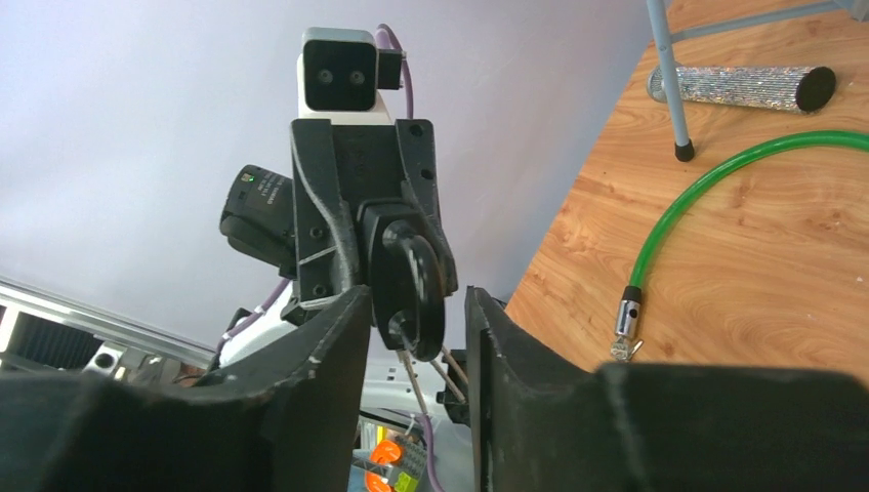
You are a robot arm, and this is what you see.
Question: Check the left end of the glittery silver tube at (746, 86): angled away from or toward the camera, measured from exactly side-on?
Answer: Away

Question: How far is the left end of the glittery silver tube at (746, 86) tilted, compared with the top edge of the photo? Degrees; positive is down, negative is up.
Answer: -4

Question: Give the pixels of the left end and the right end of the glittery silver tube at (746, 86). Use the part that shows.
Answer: (673, 81) and (833, 91)

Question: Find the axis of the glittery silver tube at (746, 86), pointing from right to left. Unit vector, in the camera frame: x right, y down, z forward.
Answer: [-0.17, -0.38, 0.91]

